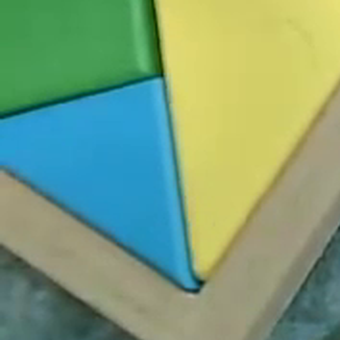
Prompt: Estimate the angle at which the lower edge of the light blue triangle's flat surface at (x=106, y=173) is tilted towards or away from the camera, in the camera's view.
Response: 6 degrees towards.

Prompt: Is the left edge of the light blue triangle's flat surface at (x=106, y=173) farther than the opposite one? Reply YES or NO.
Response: YES

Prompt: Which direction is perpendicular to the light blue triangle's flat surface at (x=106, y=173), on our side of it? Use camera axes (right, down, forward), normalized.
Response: [-0.50, -0.08, -0.86]

